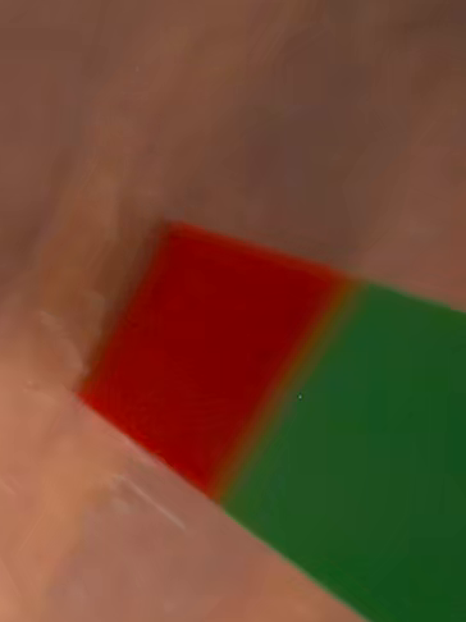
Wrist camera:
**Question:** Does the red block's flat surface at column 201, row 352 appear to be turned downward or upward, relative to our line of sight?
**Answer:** upward

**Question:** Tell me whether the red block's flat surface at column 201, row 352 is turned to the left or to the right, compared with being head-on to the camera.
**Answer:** to the left

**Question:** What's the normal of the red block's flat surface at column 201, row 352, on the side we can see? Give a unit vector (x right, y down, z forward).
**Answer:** (-0.76, -0.32, -0.56)

